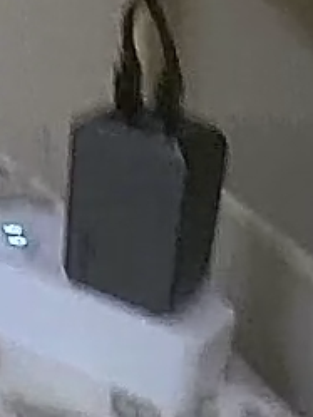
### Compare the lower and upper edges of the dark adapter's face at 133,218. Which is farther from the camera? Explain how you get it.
Normal (right, down, forward): x=-0.32, y=0.33, z=-0.89
Result: The lower edge

